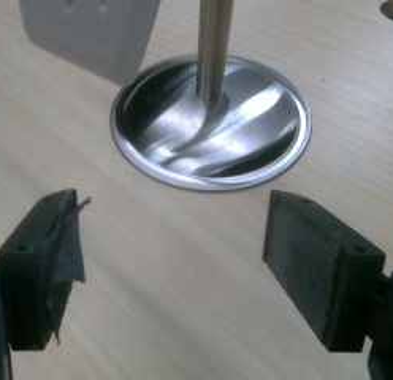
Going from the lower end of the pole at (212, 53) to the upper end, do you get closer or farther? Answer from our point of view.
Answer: closer
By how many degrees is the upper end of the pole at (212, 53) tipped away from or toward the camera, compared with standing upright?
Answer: toward the camera by 3°
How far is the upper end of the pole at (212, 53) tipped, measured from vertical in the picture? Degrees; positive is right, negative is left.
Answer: 6
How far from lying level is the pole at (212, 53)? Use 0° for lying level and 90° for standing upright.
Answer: 87°
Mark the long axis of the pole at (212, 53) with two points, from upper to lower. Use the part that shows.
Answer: (218, 0) and (207, 101)
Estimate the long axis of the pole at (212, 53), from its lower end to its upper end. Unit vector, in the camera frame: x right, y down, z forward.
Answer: (0.06, -0.52, -0.85)
